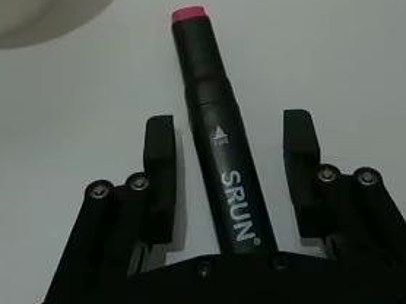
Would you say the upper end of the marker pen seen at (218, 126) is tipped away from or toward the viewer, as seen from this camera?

away

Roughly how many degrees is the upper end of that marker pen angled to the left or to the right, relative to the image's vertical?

14 deg left

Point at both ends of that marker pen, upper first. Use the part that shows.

(187, 7) and (252, 258)

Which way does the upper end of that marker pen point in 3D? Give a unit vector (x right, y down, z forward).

(-0.23, -0.93, 0.29)

